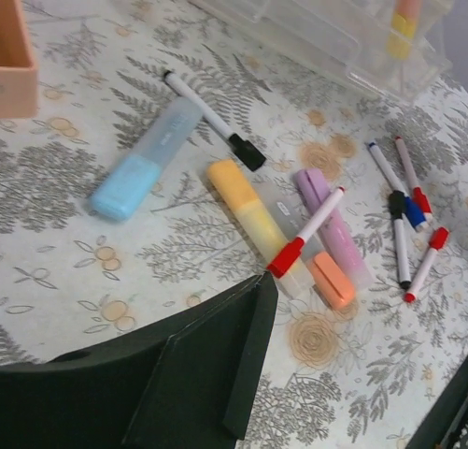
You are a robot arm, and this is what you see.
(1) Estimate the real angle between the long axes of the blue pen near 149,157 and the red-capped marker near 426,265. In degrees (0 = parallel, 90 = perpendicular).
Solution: 19 deg
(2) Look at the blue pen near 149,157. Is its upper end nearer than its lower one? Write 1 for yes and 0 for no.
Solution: 0
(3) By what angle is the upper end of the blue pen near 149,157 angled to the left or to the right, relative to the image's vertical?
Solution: right by 38 deg
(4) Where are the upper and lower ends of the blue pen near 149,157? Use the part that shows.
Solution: 192,102 and 104,215
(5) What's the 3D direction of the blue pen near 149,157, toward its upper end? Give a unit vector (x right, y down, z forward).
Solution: [0.33, -0.74, 0.58]
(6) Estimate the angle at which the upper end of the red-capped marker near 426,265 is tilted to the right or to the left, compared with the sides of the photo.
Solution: right by 26 deg
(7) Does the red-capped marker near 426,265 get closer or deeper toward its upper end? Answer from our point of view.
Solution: deeper
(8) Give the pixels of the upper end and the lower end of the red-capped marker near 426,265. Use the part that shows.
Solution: 444,228 and 407,302
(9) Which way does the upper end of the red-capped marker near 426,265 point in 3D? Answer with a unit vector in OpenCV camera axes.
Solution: [0.62, -0.59, 0.52]
